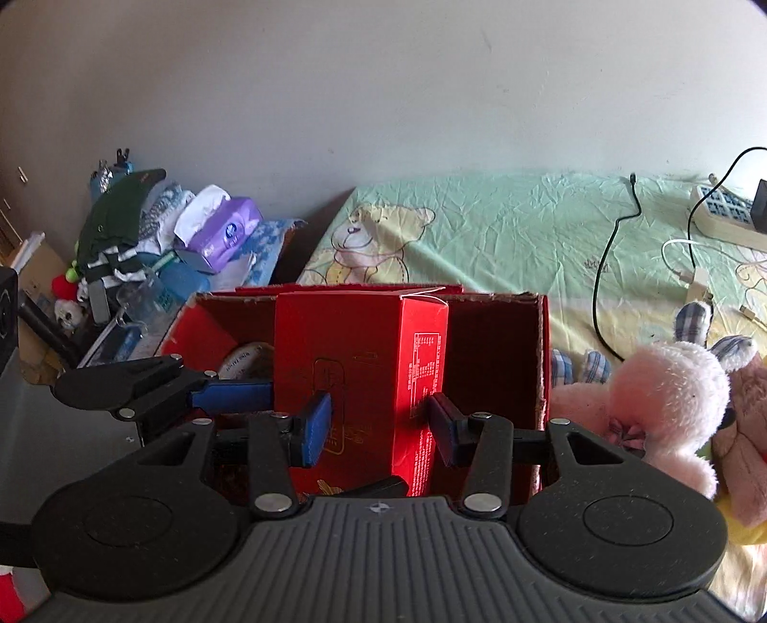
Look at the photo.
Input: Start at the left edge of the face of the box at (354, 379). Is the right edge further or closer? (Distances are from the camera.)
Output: closer
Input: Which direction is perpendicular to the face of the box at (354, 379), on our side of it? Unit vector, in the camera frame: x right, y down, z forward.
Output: x=-0.46, y=-0.07, z=-0.88
